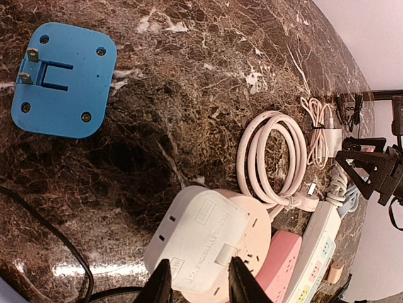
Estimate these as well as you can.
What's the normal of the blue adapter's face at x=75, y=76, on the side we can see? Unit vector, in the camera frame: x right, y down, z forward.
(0.57, 0.05, -0.82)

